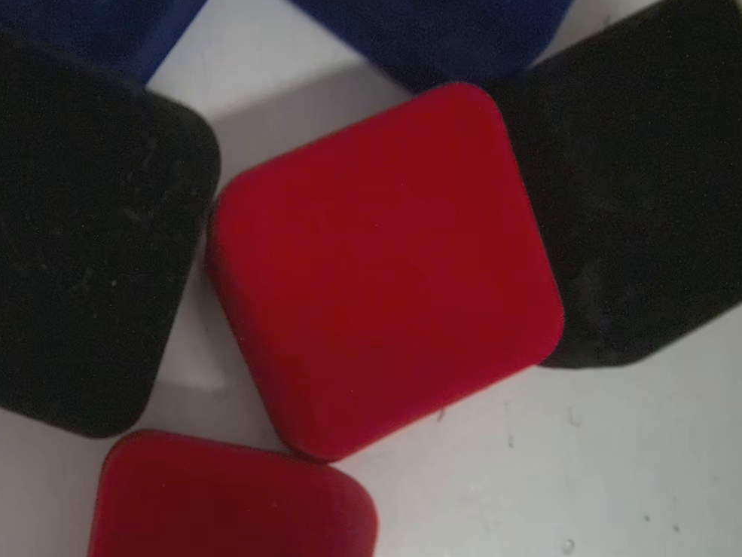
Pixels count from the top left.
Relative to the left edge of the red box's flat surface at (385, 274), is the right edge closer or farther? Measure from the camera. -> Farther
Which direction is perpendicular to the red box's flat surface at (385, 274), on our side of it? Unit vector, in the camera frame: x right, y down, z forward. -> (0.40, -0.11, -0.91)
